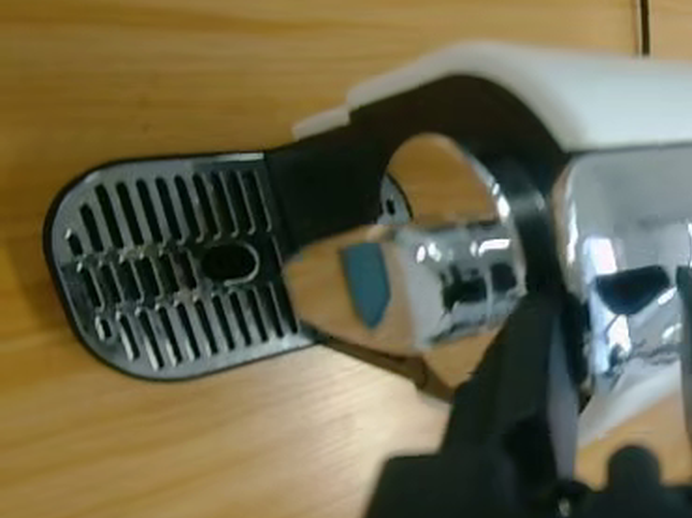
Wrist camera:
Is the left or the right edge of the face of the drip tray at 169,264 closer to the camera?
left
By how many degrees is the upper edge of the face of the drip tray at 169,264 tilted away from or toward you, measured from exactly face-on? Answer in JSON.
{"direction": "toward", "degrees": 3}
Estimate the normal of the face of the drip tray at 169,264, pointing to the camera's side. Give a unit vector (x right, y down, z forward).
(0.38, 0.05, -0.92)
